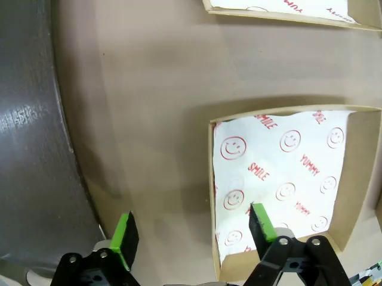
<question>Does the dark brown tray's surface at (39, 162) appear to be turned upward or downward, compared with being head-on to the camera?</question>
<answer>Down.</answer>
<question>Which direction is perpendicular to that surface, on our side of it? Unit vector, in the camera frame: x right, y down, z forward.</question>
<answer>[0.02, 0.32, -0.95]</answer>
